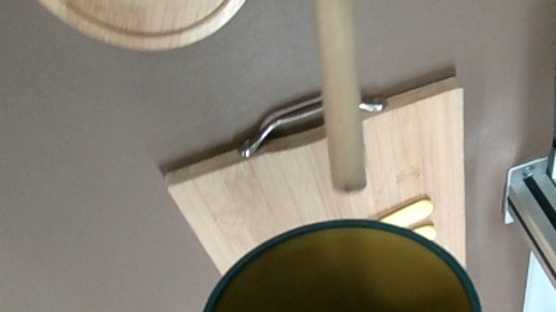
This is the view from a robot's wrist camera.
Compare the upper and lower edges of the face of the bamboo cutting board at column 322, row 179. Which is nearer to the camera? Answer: the upper edge
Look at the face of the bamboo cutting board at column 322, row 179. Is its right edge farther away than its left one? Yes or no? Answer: yes
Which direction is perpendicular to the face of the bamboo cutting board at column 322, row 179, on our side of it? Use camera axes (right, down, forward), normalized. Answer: x=0.20, y=0.61, z=-0.76
